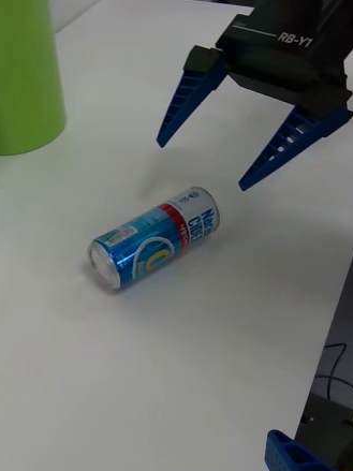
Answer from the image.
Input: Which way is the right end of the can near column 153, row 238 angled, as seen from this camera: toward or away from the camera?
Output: away from the camera
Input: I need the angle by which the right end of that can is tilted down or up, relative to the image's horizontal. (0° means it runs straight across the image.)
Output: 31 degrees up
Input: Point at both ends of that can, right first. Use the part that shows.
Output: column 215, row 202 and column 95, row 273
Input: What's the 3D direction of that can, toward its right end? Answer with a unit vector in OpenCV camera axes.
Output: (0.75, -0.44, 0.49)
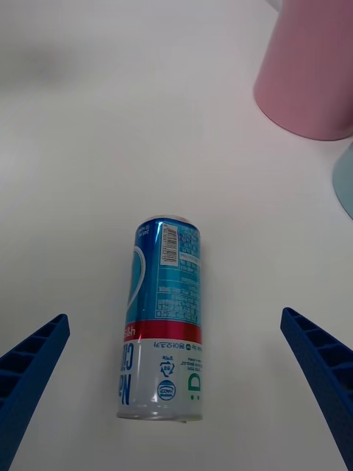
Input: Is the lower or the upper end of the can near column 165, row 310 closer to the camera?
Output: the lower end
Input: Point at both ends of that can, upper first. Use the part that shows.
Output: column 169, row 215 and column 161, row 420
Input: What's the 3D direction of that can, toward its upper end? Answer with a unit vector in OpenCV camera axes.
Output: (0.02, -0.87, 0.50)
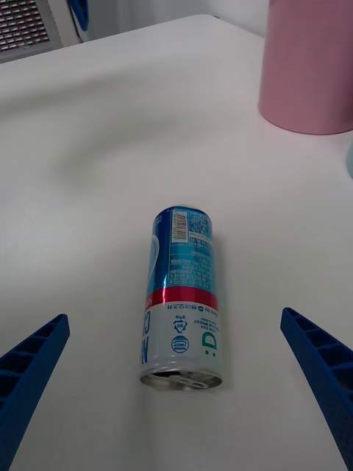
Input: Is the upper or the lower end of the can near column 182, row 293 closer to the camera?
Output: the lower end
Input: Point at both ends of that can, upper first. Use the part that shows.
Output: column 184, row 205 and column 180, row 389
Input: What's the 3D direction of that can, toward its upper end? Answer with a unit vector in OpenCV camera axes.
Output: (0.03, -0.78, 0.62)
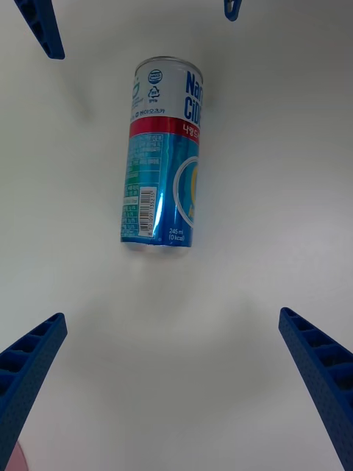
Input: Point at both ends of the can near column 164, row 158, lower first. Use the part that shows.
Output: column 159, row 245 and column 169, row 56
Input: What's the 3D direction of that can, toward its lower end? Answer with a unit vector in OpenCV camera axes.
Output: (-0.05, 1.00, -0.03)
